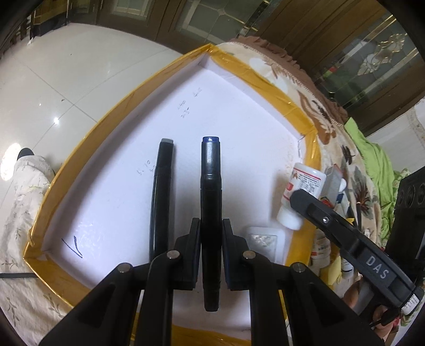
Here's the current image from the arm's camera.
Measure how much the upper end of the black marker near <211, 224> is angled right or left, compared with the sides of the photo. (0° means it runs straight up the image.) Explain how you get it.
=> Ends: upper <210, 136>; lower <211, 311>
Result: 0°
